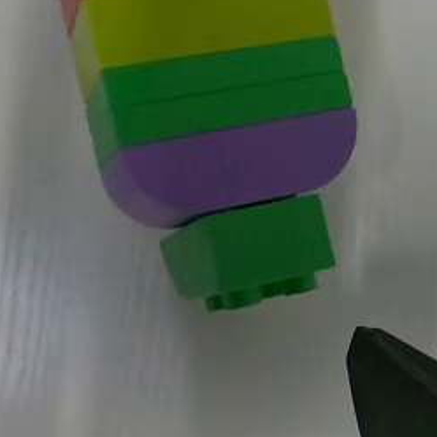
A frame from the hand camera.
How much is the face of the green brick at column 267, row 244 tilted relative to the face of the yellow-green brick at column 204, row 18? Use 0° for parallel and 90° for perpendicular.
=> 4°
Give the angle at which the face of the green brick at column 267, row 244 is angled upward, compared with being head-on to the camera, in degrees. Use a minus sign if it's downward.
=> 2
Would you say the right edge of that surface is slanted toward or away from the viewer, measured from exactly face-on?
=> Away
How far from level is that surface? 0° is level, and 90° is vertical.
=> 16°
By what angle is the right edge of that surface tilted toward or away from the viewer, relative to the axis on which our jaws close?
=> Away by 6°
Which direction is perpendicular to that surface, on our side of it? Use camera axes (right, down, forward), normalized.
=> (0.17, -0.08, -0.98)
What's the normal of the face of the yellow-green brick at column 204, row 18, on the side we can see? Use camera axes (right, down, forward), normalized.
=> (0.22, -0.11, -0.97)
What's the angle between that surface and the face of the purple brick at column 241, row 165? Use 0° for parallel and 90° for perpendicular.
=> 6°
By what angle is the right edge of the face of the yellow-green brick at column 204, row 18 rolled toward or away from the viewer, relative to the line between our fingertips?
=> Away by 8°
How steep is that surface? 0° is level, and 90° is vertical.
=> 19°
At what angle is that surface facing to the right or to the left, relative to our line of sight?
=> Right by 12°
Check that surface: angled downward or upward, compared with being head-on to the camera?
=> Up
